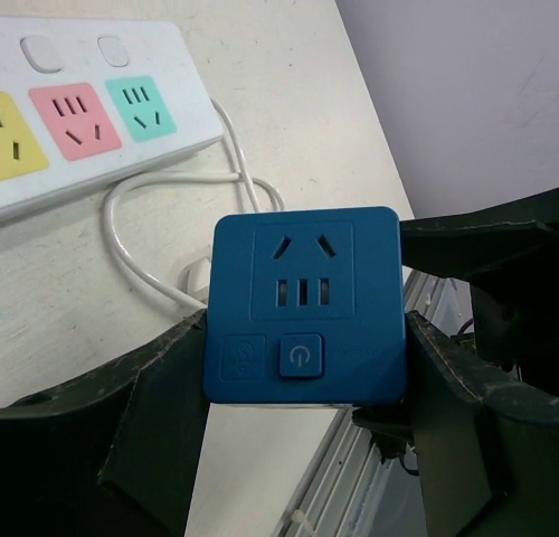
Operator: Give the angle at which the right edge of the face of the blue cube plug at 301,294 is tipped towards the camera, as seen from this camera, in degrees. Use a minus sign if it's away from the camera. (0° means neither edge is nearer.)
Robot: 8
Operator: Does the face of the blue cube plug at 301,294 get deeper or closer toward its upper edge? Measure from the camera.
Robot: deeper
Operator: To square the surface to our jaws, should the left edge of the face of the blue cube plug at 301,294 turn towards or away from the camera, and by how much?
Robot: turn it 4 degrees towards the camera
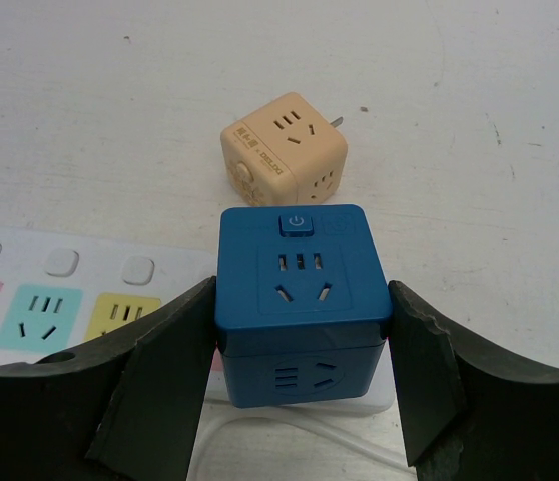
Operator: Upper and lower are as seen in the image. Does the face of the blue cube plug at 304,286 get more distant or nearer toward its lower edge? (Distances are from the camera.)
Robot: nearer
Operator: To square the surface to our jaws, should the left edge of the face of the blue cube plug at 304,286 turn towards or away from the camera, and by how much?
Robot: turn it 4 degrees away from the camera
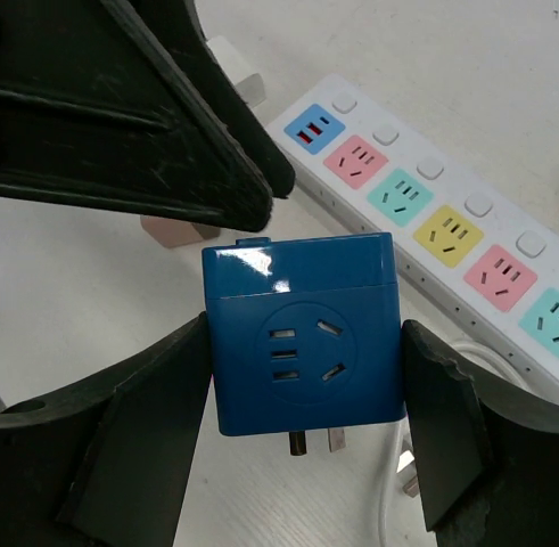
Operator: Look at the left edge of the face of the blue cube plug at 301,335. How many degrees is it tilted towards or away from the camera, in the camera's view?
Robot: 2 degrees away
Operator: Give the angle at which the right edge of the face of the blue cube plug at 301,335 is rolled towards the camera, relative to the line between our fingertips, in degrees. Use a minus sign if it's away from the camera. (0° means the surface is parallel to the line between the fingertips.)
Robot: -1
